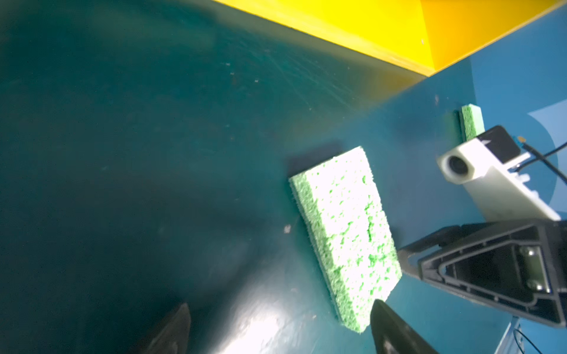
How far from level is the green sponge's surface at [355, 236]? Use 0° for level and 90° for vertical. 4 degrees
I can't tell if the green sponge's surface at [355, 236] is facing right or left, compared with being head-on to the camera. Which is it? right
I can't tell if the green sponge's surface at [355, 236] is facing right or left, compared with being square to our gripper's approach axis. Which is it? right
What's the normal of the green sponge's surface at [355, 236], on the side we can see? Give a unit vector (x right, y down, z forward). (0.51, -0.17, -0.84)
